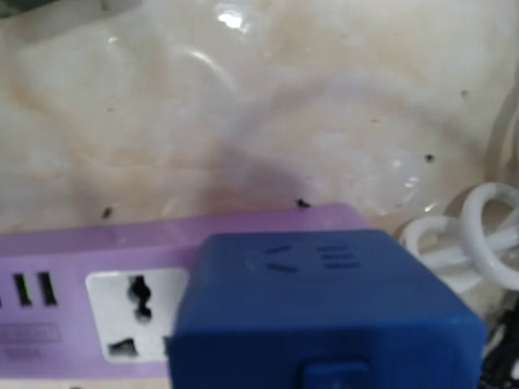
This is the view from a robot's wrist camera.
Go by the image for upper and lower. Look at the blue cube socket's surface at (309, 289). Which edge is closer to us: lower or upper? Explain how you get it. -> Normal (right, down, forward): (-0.01, -0.98, -0.19)
Result: the lower edge
